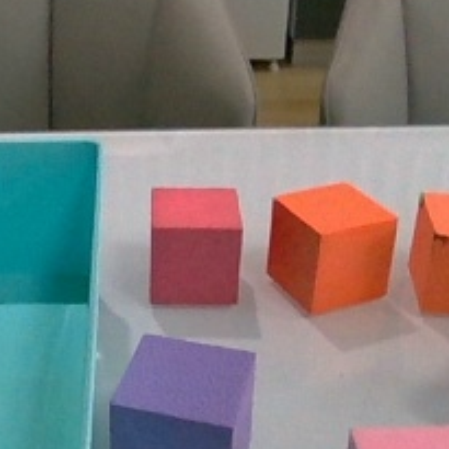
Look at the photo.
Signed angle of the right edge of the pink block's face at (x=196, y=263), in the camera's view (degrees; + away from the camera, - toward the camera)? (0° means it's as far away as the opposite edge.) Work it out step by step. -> Normal (right, down, forward): (0.08, 0.48, -0.87)
Result: 4
